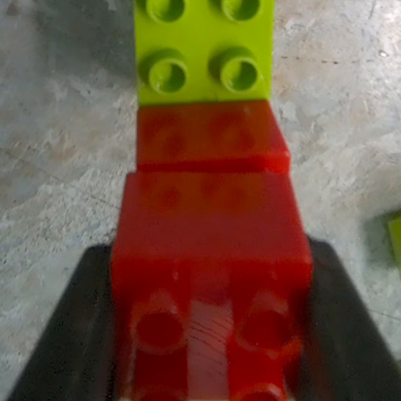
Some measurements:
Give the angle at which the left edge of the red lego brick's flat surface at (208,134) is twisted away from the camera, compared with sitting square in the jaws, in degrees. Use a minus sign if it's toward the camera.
1

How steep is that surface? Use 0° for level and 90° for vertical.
90 degrees

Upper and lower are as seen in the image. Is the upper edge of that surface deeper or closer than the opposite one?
deeper

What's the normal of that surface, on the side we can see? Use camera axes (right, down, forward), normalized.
x=-0.02, y=-0.74, z=-0.67

